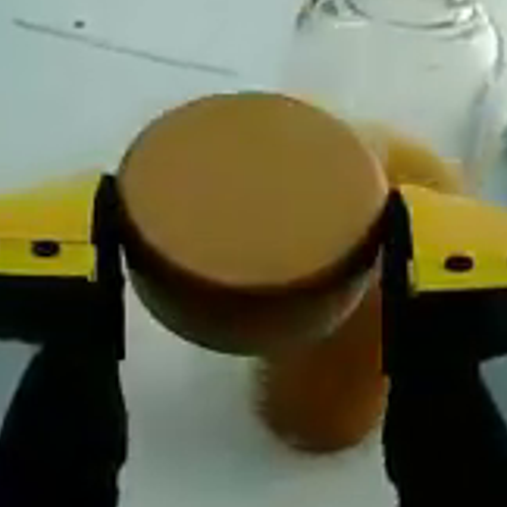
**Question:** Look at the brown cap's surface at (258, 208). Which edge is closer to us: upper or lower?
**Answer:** Lower

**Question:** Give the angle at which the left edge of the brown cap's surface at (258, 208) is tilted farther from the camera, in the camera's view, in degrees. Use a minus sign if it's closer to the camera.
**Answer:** -4

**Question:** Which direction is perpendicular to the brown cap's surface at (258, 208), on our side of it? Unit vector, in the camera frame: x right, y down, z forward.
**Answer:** x=0.05, y=-0.42, z=-0.91

